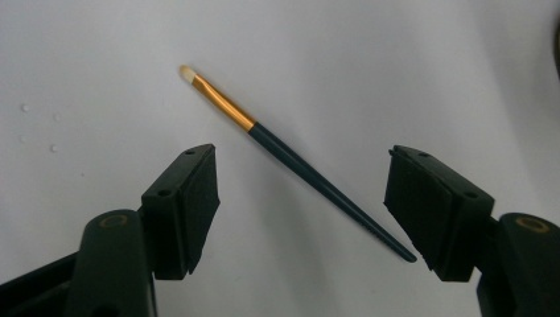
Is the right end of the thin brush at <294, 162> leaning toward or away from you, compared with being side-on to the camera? away
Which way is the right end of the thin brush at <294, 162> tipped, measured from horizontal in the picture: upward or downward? down
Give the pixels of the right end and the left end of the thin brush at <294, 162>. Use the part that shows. <415, 261> and <180, 67>
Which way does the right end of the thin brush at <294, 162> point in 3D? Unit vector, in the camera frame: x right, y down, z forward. [0.77, 0.63, 0.14]
